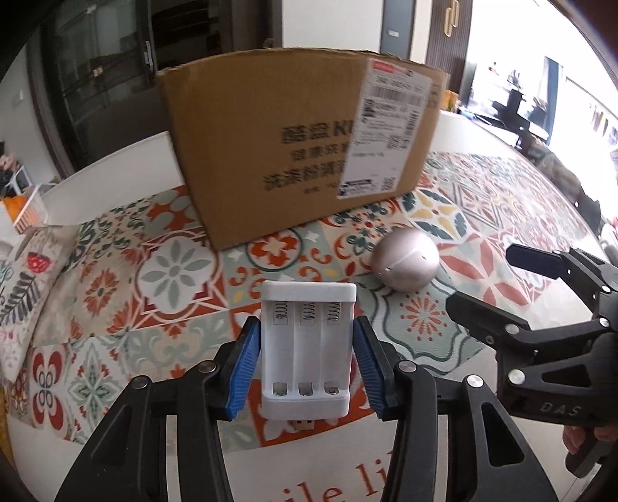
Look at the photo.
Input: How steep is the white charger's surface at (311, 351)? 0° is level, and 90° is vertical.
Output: 23 degrees.
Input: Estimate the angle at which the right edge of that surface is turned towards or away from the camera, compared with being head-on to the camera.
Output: 4 degrees away from the camera.
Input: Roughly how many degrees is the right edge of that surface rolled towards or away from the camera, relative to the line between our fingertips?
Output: 2 degrees away from the camera.
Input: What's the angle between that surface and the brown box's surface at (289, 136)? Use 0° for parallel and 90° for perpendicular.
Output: 69 degrees.
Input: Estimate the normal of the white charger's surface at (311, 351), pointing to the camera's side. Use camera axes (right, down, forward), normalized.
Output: [0.06, -0.30, -0.95]
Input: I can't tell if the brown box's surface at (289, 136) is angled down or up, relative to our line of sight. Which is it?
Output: Down.
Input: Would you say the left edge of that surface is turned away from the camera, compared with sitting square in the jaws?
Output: No.
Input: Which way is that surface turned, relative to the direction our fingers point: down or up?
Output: Down.
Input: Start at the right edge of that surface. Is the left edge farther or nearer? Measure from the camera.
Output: Nearer.
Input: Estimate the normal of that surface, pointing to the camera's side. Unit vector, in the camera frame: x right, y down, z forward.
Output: [0.42, 0.71, -0.57]
